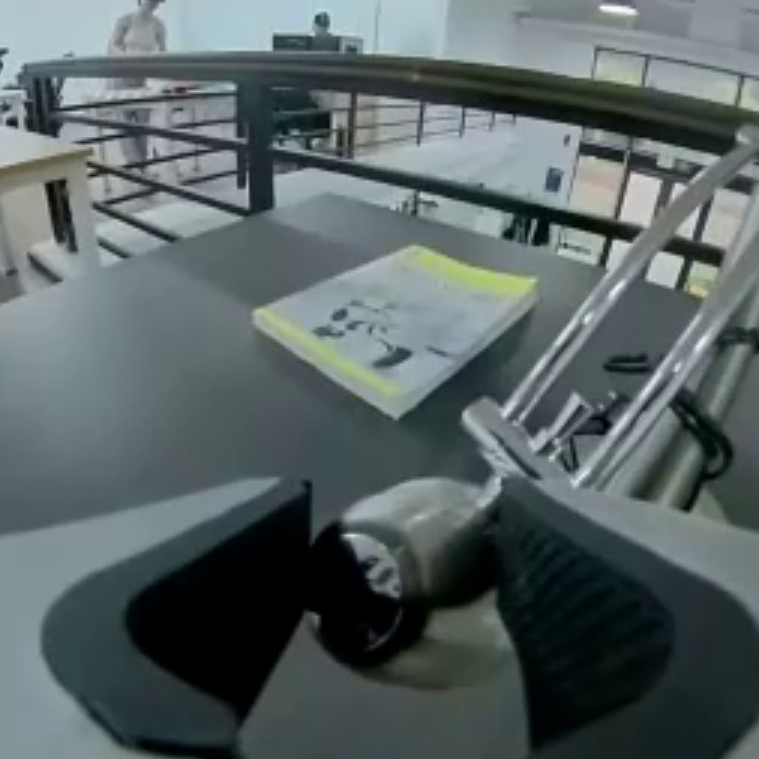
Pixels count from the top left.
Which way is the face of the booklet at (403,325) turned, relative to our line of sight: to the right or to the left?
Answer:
right
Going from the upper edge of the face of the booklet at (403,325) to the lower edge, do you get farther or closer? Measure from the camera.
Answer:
closer
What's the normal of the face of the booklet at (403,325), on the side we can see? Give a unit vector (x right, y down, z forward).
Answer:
[0.08, -0.74, -0.67]
